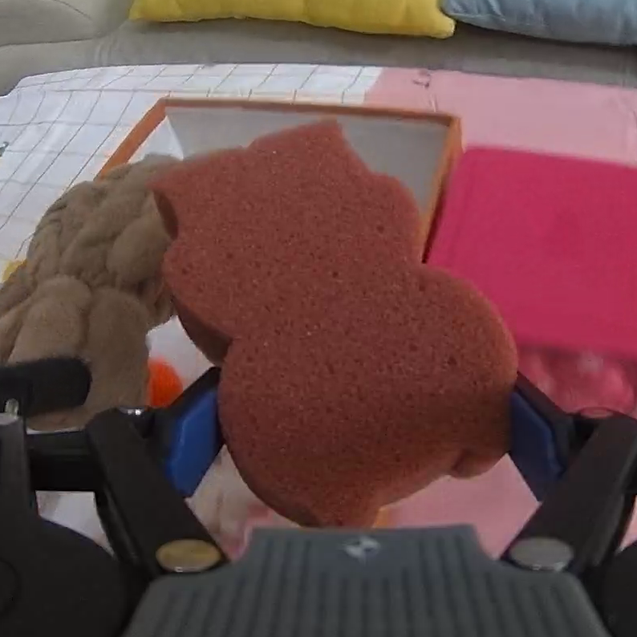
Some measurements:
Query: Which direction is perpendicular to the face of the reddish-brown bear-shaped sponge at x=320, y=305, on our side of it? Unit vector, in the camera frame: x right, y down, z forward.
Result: (-0.07, -0.51, -0.85)
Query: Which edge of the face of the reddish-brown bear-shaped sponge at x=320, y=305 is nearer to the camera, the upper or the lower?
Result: lower
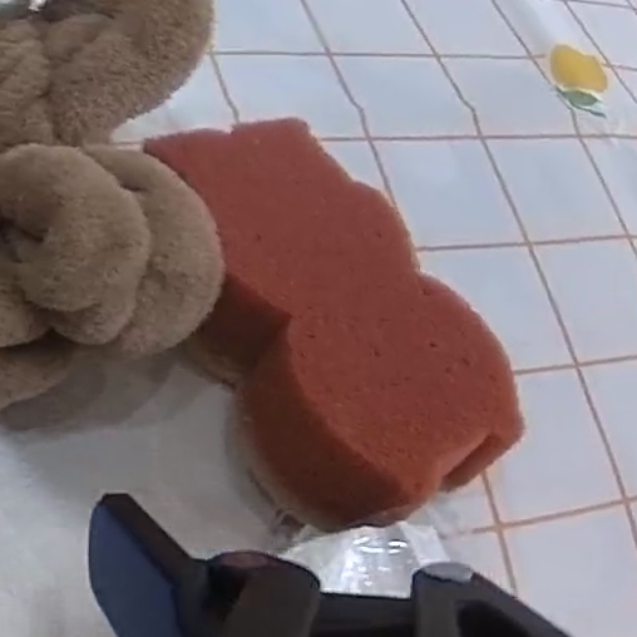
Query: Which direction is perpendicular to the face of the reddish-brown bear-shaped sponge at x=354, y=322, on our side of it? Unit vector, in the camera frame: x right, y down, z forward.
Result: (0.43, -0.62, -0.66)
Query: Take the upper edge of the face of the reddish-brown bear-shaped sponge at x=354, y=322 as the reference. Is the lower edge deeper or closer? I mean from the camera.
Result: closer
